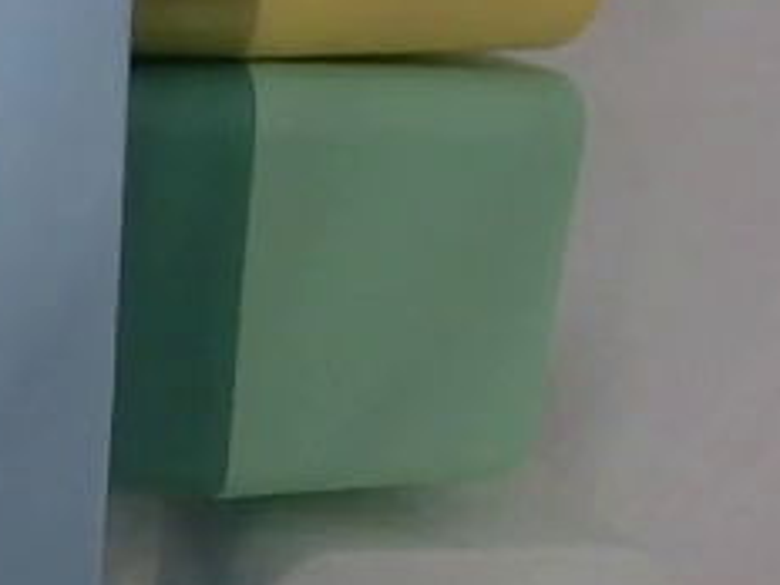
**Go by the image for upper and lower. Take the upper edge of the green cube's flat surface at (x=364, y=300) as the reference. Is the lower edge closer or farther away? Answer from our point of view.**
farther away

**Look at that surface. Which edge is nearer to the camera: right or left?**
the left edge

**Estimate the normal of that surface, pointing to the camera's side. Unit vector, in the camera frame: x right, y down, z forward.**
x=0.48, y=0.27, z=-0.84

